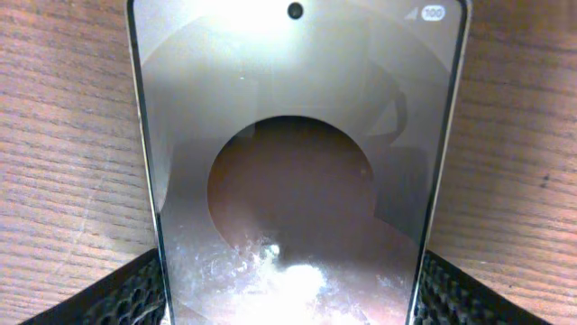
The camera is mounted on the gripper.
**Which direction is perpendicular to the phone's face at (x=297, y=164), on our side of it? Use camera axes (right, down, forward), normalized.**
x=-0.02, y=0.31, z=-0.95

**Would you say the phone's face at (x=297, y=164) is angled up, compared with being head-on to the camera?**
No

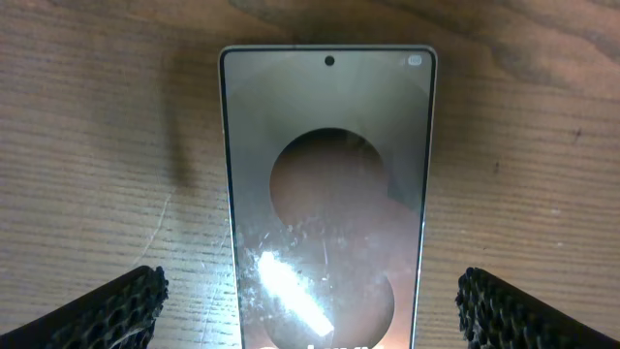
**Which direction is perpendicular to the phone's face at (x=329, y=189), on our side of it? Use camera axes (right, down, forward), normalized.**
x=0.09, y=0.24, z=-0.97

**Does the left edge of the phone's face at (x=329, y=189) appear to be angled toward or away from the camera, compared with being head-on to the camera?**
Toward the camera

